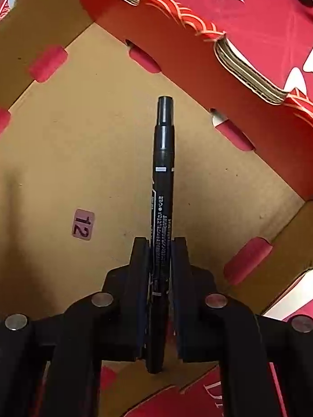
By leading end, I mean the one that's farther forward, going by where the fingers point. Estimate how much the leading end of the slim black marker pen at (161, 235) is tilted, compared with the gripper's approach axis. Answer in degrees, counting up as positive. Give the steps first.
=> Ends: upper (164, 96); lower (157, 373)
Axis, lower to upper (right, down, forward): (0.03, -1.00, -0.10)
Fingers: (0.02, -0.37, 0.93)
Result: 74
